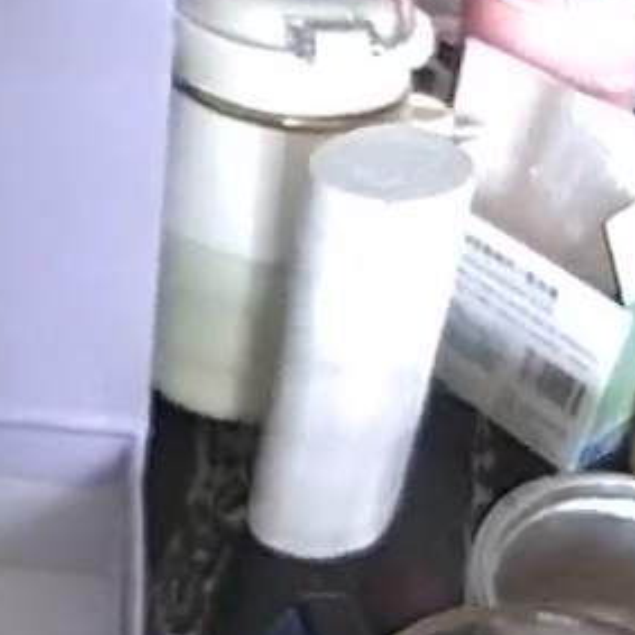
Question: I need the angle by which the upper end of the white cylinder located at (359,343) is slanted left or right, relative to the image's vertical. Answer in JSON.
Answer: {"direction": "right", "degrees": 11}

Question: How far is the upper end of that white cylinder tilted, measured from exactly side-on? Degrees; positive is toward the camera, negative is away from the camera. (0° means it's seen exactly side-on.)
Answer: 35

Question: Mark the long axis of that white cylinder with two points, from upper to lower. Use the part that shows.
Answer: (397,124) and (314,561)

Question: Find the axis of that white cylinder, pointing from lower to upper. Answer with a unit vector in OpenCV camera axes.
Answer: [0.14, -0.82, -0.55]

